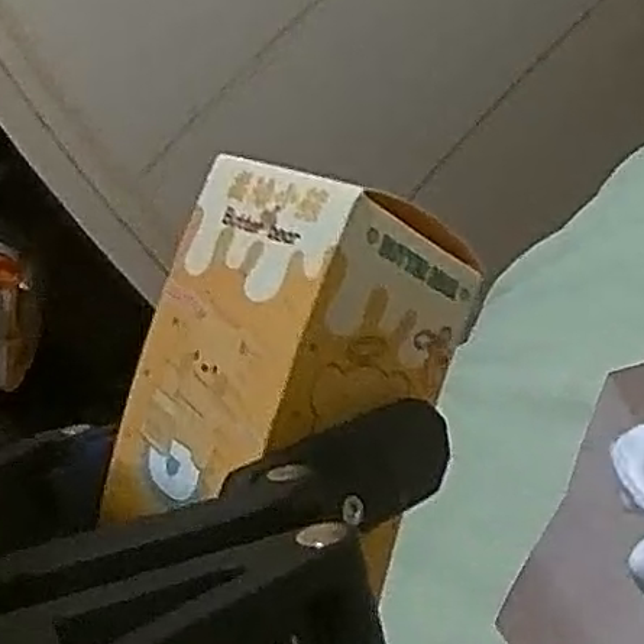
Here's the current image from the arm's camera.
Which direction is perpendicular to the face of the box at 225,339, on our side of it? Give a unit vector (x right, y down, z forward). (-0.65, -0.25, -0.71)
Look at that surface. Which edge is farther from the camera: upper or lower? upper
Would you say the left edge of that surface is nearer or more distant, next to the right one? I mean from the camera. more distant
